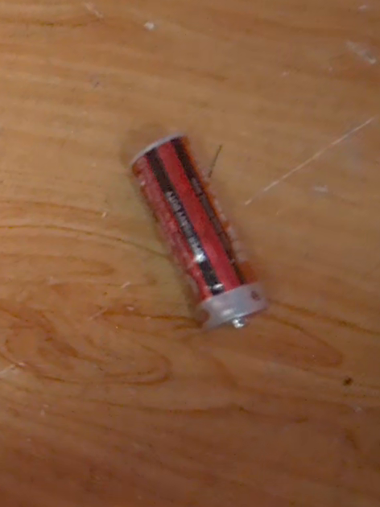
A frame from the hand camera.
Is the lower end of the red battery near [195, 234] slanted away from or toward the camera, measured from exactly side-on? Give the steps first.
Ends: lower [240, 326]; upper [152, 144]
Axis, upper to lower (right, down, forward): [0.41, 0.90, -0.13]
Result: Toward
